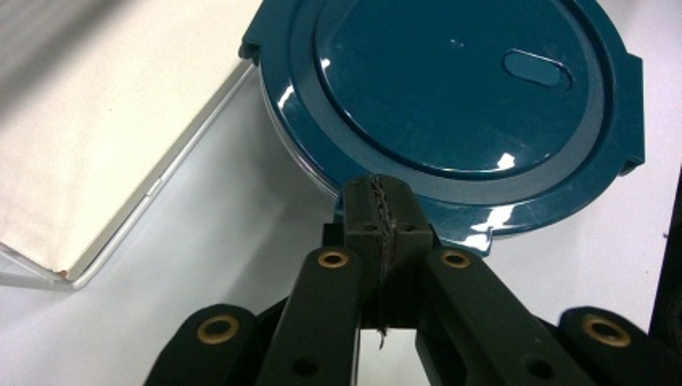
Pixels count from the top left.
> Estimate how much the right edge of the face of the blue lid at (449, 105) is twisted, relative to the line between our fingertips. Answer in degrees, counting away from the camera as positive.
4
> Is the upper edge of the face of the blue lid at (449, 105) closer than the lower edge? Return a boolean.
false
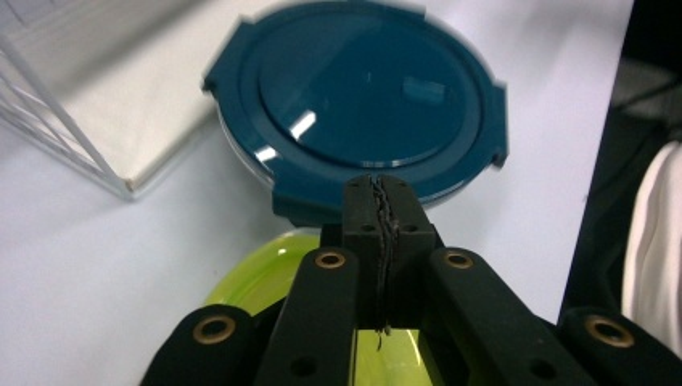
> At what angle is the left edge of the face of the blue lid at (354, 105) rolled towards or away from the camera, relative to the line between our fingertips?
towards by 6 degrees
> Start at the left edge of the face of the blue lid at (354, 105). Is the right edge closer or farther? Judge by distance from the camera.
farther
